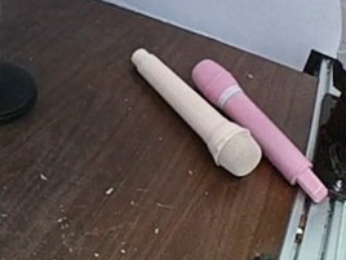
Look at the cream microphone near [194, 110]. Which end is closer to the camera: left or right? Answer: right
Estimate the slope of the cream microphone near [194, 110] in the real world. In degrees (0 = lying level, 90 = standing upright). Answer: 5 degrees
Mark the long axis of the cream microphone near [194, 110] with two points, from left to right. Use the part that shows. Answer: [134, 52] and [253, 170]
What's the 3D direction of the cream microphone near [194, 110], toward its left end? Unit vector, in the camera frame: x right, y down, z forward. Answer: (-0.53, -0.59, 0.61)
